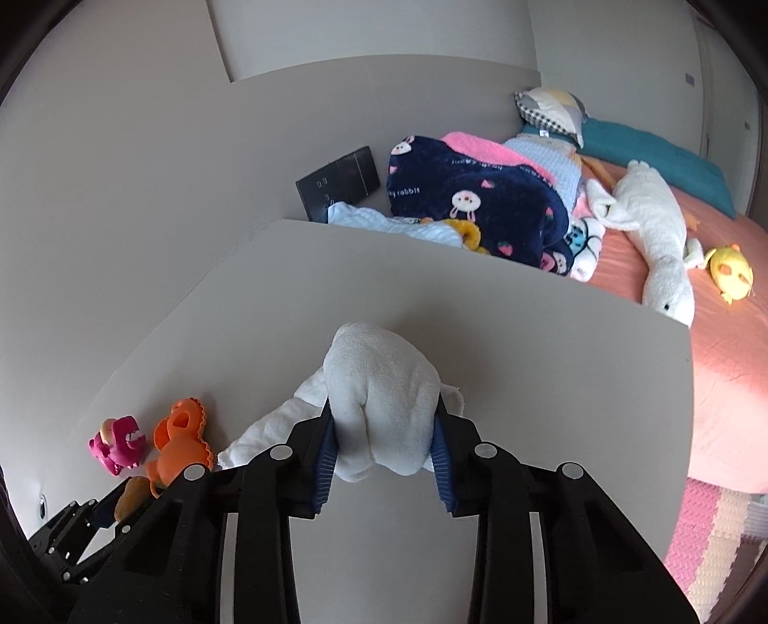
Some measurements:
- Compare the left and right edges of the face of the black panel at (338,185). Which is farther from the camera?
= Right.
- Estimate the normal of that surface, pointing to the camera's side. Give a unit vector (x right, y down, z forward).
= (0.77, 0.28, -0.58)
